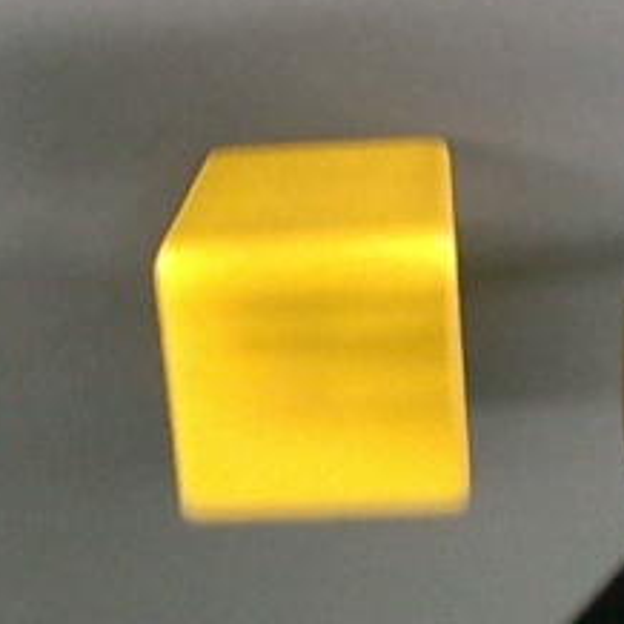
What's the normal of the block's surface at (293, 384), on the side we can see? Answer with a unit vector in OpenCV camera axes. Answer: [-0.07, 0.40, -0.91]
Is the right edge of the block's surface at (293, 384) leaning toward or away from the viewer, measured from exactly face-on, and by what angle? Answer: 6 degrees toward the viewer
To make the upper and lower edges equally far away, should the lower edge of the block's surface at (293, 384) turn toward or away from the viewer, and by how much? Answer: turn it 27 degrees toward the viewer
